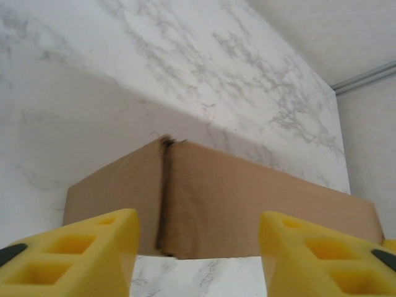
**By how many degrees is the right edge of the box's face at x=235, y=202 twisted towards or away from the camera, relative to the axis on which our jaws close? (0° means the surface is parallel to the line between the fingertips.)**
41 degrees away from the camera.

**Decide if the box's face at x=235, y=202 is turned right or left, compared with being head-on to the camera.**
Right.

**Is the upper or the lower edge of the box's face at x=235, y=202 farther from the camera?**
The upper edge.

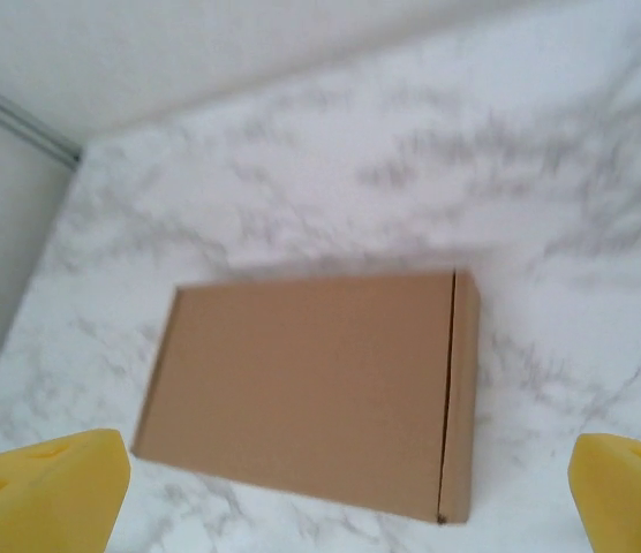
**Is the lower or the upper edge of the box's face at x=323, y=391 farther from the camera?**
The upper edge.

